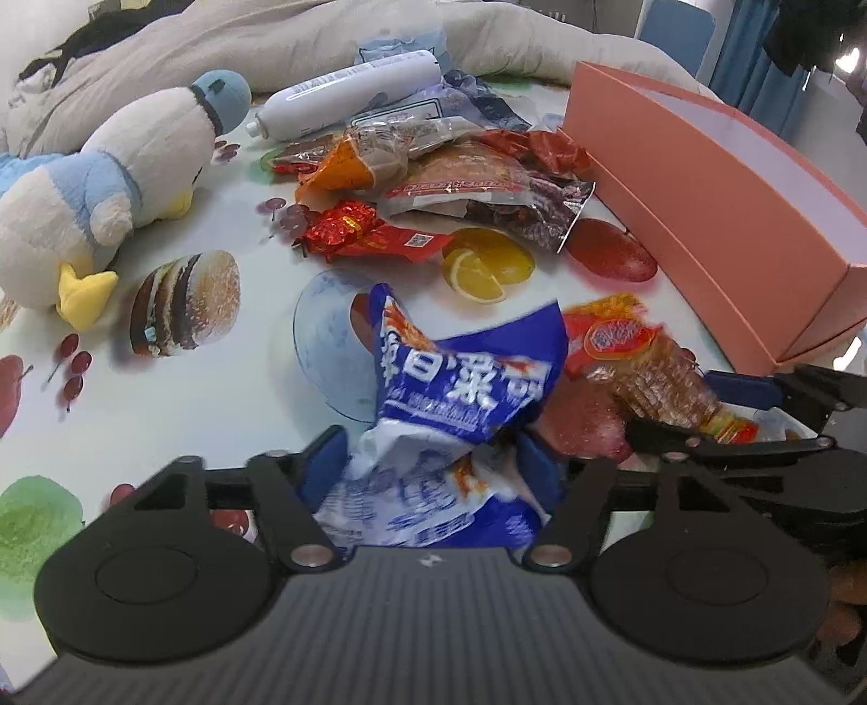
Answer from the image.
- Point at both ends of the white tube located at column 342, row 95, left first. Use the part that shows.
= column 249, row 136 and column 439, row 65
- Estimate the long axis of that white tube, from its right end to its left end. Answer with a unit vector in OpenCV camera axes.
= (-0.81, 0.53, -0.26)
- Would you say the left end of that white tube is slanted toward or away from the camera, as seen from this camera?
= Toward.
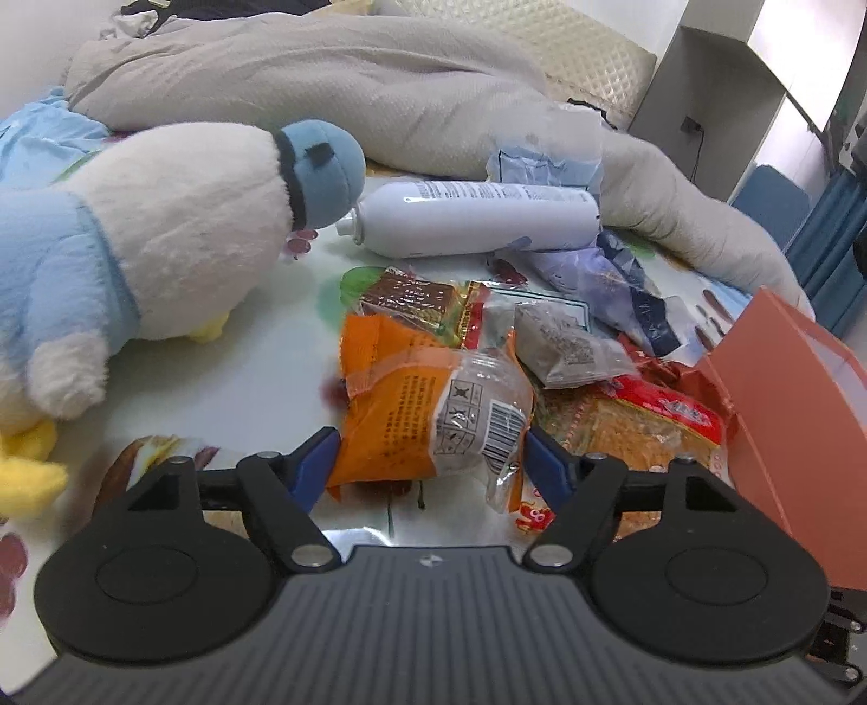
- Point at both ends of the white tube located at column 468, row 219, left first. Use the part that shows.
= column 337, row 226 and column 599, row 219
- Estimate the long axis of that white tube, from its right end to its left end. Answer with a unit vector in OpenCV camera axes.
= (-0.93, 0.16, -0.34)
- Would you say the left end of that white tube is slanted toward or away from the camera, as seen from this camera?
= Toward.
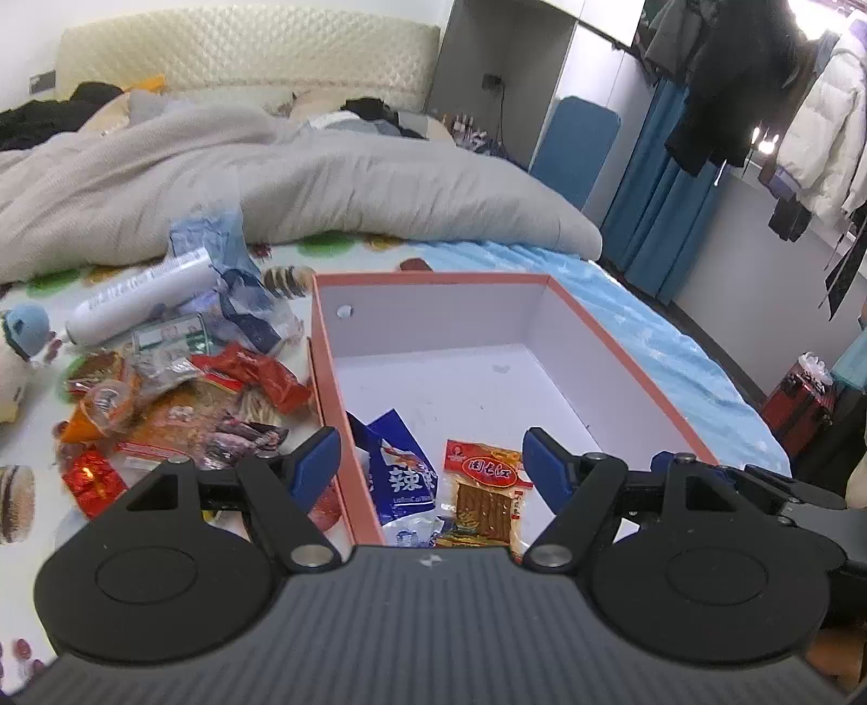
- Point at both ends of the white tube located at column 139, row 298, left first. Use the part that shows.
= column 68, row 338 and column 214, row 263
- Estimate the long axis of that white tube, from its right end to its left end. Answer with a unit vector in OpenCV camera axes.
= (-0.74, 0.44, -0.50)
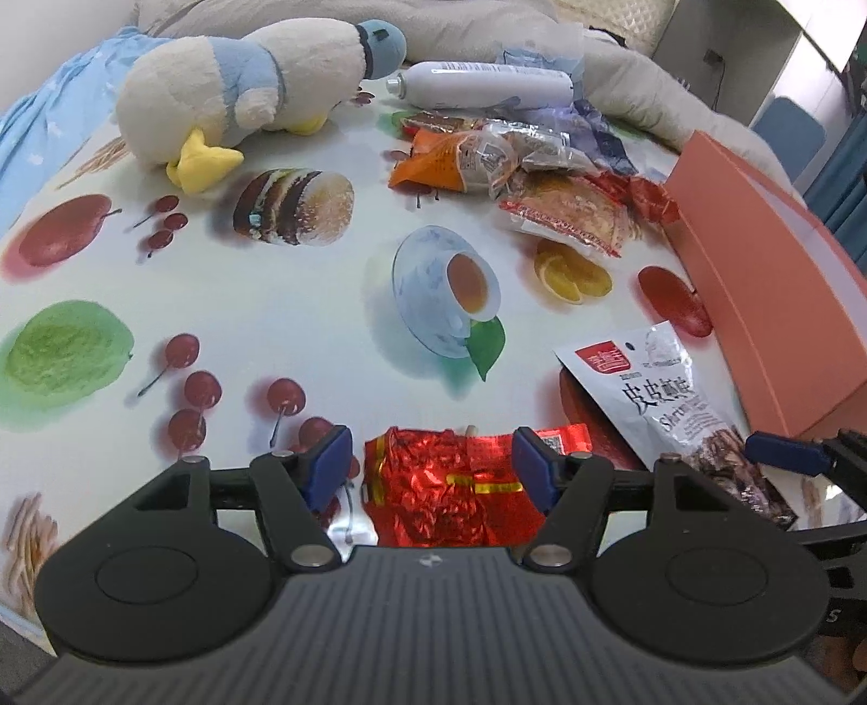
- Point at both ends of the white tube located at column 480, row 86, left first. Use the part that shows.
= column 387, row 88 and column 573, row 92
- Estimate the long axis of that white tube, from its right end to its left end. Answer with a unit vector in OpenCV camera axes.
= (-0.96, 0.19, -0.21)
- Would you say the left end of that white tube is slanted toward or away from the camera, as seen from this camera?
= Toward.
